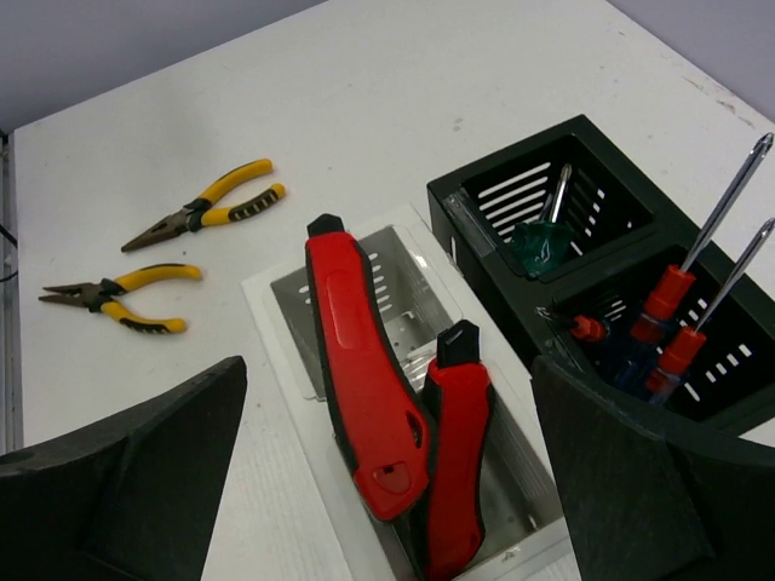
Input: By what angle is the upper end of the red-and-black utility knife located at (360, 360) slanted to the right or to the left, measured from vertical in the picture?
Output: left by 15 deg
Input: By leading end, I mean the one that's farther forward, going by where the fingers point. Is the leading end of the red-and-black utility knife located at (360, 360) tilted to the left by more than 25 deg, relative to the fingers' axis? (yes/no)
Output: no
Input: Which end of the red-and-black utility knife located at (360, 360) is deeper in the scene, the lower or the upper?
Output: upper
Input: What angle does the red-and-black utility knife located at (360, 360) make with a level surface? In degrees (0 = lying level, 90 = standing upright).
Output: 0 deg
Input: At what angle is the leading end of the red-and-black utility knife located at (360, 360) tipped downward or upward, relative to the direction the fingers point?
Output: up by 10 deg
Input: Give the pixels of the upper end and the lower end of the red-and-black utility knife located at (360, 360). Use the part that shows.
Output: (321, 215) and (402, 516)
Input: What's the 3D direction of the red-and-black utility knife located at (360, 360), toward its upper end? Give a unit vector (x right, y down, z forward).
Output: [-0.27, -0.81, 0.52]
